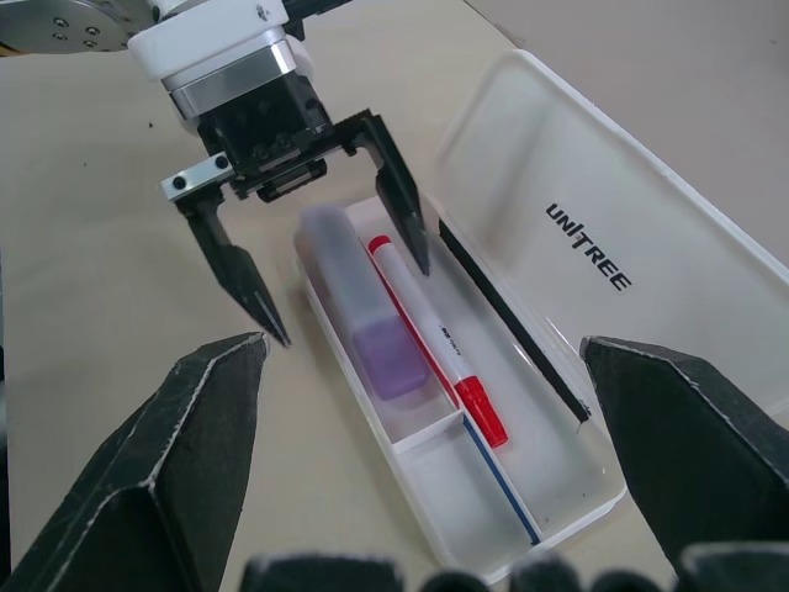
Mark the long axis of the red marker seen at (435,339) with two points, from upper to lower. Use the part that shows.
(374,238) and (499,445)
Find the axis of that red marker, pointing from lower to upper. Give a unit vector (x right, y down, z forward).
[-0.43, -0.74, 0.51]
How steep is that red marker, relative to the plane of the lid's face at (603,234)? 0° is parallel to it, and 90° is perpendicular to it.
1 deg
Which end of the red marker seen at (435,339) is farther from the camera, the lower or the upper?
Upper
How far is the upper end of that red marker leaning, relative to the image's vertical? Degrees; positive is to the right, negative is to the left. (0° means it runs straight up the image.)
-31
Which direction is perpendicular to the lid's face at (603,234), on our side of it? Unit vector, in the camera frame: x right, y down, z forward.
[-0.79, 0.08, -0.60]
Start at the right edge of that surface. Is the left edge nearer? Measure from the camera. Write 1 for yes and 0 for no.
0
